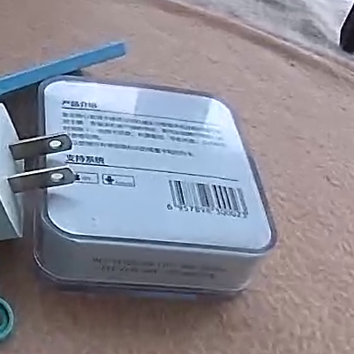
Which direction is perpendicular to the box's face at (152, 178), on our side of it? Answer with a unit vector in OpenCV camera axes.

x=0.28, y=-0.67, z=-0.68

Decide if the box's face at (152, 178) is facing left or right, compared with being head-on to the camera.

Right.

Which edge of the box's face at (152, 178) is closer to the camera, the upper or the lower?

The lower edge.

